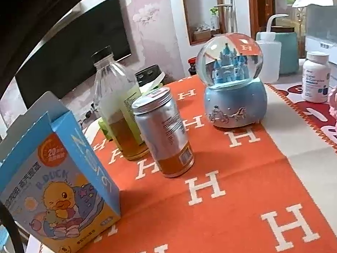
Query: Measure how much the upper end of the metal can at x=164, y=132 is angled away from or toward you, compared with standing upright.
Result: 4 degrees away
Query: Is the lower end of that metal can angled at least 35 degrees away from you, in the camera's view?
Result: no
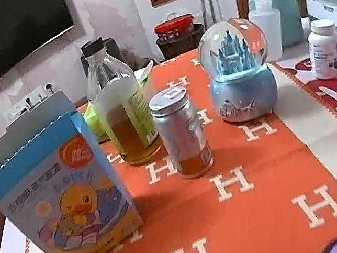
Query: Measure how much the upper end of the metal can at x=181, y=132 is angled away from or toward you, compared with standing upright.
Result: 4 degrees away
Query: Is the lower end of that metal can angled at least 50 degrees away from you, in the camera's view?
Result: no
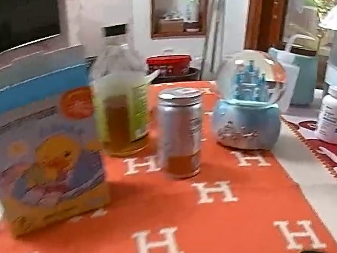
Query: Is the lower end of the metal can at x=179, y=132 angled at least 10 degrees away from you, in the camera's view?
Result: yes
